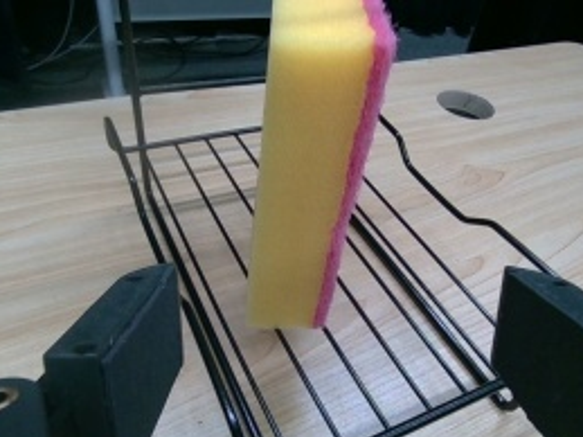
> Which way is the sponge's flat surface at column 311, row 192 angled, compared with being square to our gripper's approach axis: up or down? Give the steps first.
Normal (right, down, forward): (-0.13, 0.61, -0.78)
Fingers: (0.00, -0.20, 0.98)
Result: down
